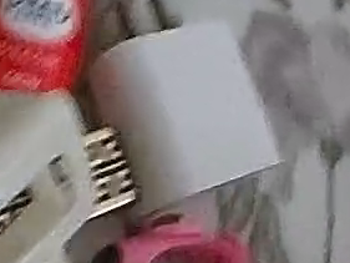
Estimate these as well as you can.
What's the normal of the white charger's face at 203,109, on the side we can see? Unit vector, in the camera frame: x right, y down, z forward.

[0.51, -0.30, -0.81]

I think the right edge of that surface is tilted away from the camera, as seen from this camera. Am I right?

yep

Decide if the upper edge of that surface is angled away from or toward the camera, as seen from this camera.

away from the camera

